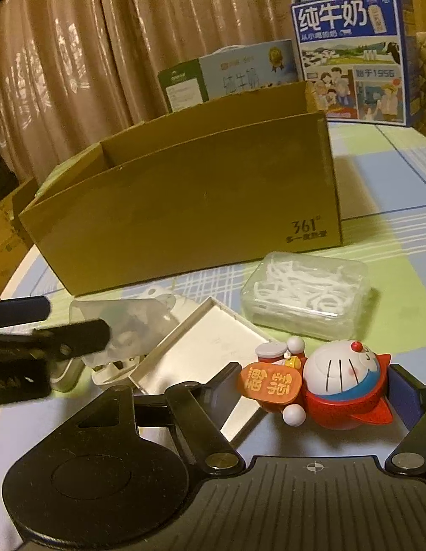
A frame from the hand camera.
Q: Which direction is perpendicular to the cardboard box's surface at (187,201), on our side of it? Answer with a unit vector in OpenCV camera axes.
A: x=-0.15, y=0.69, z=-0.71
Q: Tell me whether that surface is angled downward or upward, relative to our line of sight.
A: Down
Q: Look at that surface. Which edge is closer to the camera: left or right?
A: Right
